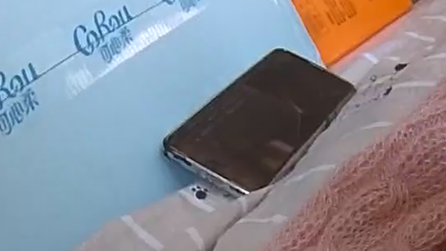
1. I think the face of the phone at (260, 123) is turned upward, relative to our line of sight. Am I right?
Yes
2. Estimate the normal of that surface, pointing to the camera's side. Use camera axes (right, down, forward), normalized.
(0.16, -0.76, -0.63)
